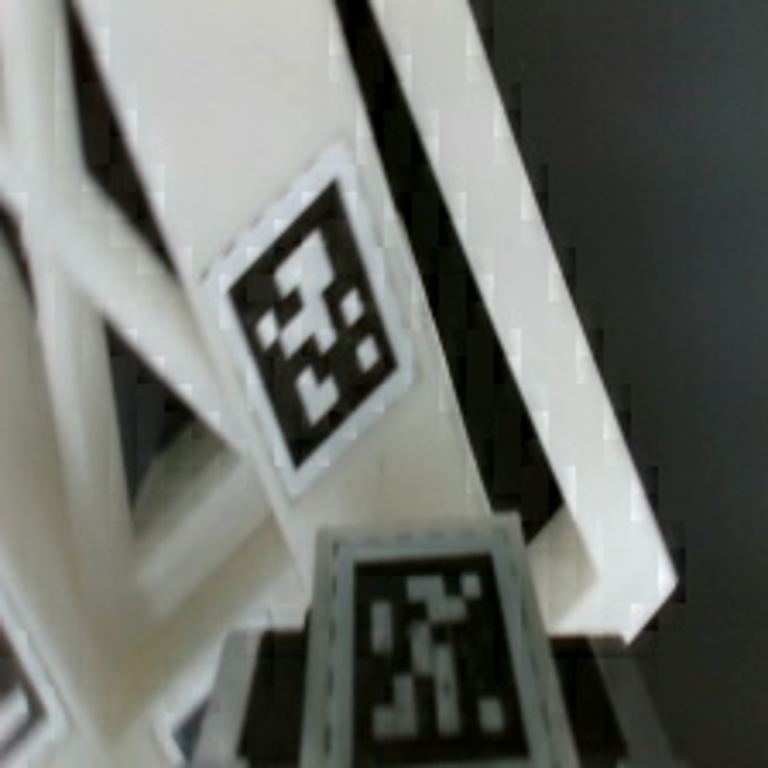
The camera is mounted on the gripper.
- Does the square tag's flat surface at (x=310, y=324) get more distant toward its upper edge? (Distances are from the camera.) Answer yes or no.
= No
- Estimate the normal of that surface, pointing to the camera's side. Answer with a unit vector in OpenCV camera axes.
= (0.02, 0.29, -0.96)
